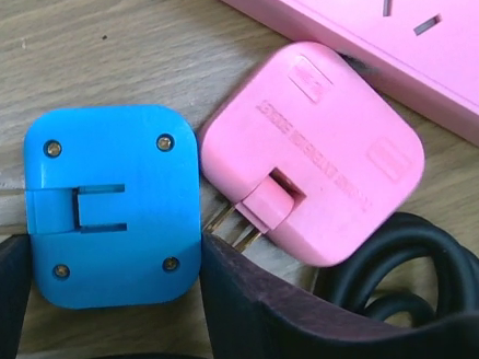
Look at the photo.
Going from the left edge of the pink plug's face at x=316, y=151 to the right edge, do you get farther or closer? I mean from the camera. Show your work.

Normal (right, down, forward): [0.26, 0.07, -0.96]
Result: Farther

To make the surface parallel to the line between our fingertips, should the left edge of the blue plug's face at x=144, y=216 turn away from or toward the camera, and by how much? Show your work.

Normal (right, down, forward): [0.26, 0.04, -0.96]
Line between the fingertips: [0.97, 0.00, 0.24]
Result: Turn it away from the camera by 1 degree

